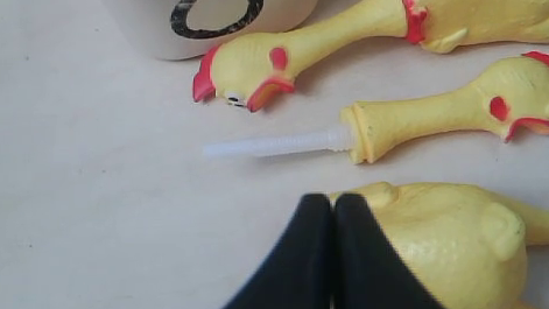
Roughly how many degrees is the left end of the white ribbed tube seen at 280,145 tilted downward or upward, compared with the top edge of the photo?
6 degrees down.

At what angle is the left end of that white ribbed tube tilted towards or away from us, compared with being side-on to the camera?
3 degrees away.

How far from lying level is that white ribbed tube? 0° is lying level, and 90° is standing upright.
1 degree.

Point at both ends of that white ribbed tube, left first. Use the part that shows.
203,152 and 354,137

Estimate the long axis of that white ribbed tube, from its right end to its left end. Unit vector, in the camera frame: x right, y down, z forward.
(-0.99, 0.09, 0.07)

